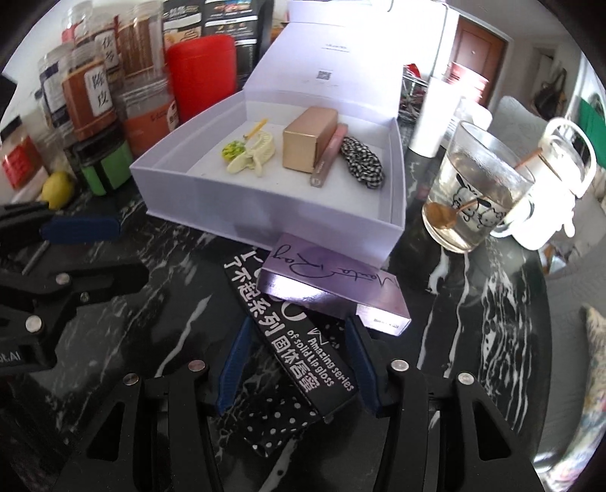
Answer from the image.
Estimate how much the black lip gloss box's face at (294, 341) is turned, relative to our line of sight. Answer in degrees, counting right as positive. 0
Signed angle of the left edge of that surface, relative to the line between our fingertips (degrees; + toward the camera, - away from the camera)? 0
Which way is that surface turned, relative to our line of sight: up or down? Up.
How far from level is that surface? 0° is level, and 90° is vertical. 11 deg.
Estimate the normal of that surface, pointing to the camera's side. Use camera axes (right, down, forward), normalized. [0.02, -0.74, -0.67]
